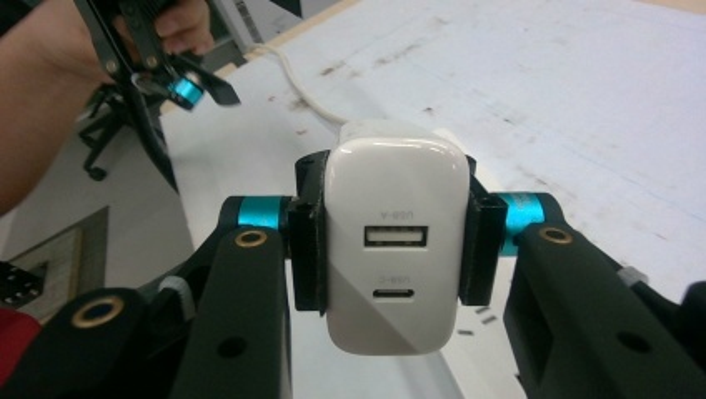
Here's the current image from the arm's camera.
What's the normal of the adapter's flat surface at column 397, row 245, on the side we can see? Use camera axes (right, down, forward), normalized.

[-0.02, 0.27, -0.96]

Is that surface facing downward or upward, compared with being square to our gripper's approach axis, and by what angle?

Up by 1 degree

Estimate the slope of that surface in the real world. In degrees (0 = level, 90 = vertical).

57 degrees

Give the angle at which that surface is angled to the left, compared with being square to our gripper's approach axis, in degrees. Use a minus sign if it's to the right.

2

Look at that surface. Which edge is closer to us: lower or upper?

Upper

